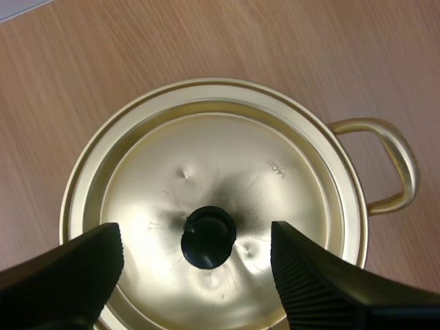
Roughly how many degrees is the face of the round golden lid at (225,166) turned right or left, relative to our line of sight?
left by 4°
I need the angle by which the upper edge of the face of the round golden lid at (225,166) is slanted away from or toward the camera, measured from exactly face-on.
0°
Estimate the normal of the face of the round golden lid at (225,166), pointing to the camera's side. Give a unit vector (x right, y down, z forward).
x=-0.08, y=-0.01, z=-1.00
